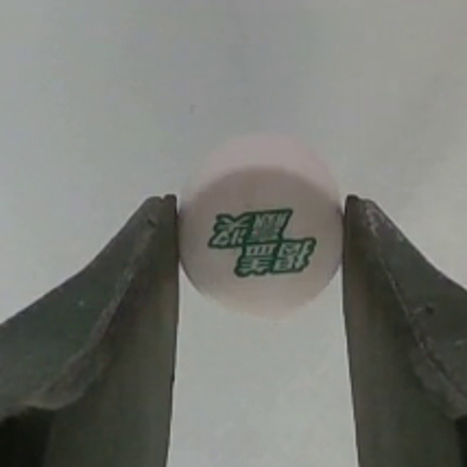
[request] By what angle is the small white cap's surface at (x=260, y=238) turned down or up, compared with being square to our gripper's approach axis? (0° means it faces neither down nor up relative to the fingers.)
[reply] 31 degrees up
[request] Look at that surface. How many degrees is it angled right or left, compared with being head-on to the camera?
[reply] 6 degrees right
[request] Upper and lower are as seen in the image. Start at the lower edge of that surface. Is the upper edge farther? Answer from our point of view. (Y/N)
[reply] N
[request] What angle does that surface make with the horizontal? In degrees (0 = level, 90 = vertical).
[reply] 19 degrees
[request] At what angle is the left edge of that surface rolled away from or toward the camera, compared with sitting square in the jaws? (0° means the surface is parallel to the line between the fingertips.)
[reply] 6 degrees toward the camera
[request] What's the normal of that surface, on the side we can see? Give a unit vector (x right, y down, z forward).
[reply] [0.06, 0.46, -0.89]
